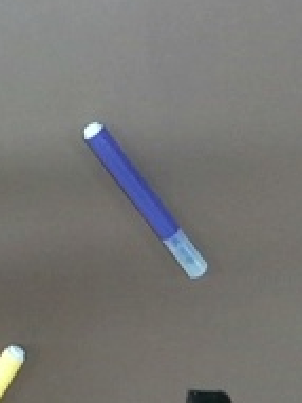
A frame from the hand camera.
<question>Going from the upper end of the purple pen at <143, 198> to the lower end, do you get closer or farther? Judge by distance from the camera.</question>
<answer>Farther.</answer>
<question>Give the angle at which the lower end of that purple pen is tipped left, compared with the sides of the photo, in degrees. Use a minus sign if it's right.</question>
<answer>-37</answer>
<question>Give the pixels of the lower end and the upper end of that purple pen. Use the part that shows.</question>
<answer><202, 275> and <87, 125></answer>
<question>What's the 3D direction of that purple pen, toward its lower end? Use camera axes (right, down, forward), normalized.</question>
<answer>[0.57, 0.76, 0.30]</answer>
